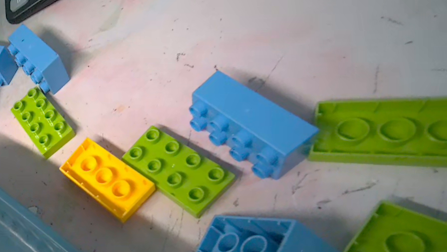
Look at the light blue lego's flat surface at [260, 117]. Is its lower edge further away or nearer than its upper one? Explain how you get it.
Normal (right, down, forward): [0.02, -0.52, -0.86]
Result: Nearer
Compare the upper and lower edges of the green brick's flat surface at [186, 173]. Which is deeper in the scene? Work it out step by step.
Normal (right, down, forward): [0.03, -0.52, -0.85]
Result: Upper
